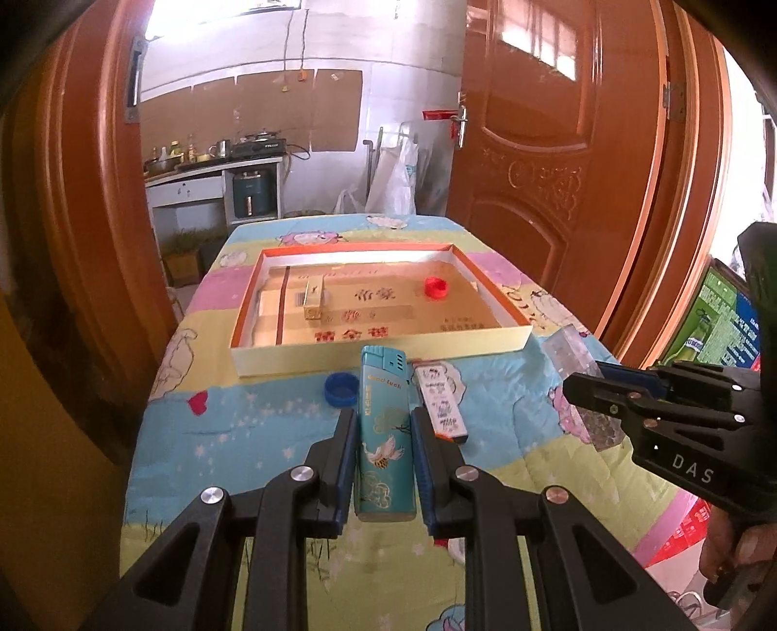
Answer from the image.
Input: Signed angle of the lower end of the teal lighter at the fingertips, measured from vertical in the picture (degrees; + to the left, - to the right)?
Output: -2
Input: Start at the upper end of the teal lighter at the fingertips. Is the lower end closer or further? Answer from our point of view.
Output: closer
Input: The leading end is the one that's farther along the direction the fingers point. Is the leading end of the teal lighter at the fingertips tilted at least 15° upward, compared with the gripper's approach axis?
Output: yes
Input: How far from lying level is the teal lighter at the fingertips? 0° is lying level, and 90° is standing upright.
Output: 14°
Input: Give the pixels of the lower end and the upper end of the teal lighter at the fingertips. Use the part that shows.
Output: (389, 521) and (383, 346)
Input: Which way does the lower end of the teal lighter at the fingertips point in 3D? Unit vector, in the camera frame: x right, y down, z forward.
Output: [0.04, 0.74, -0.67]
